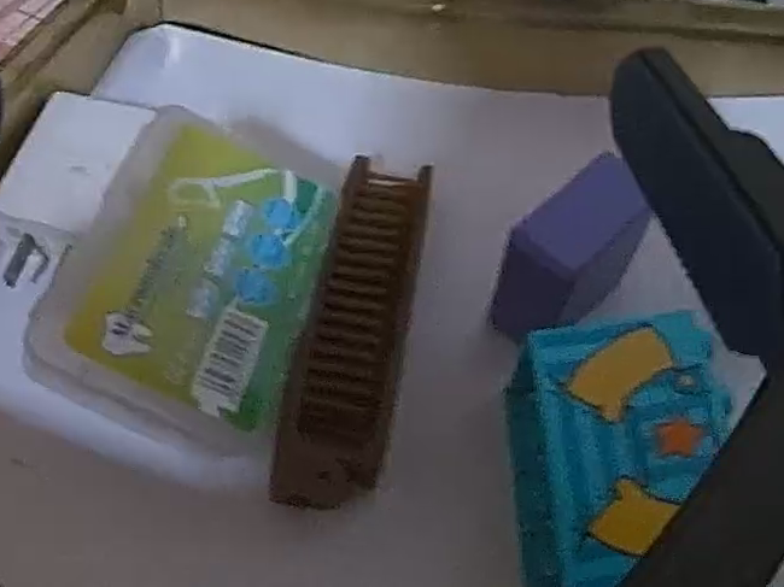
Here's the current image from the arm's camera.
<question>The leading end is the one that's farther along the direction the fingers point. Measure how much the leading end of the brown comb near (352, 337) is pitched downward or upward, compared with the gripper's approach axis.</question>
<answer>up by 8 deg</answer>
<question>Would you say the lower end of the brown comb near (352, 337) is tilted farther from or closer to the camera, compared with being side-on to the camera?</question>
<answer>closer</answer>
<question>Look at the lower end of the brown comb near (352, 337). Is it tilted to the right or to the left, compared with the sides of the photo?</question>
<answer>left</answer>
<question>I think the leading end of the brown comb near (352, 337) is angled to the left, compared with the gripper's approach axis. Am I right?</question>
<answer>no</answer>
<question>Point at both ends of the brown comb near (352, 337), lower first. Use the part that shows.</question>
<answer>(304, 508) and (394, 160)</answer>
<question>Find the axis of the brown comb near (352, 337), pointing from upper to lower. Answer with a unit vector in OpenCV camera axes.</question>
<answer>[-0.15, 0.84, -0.53]</answer>
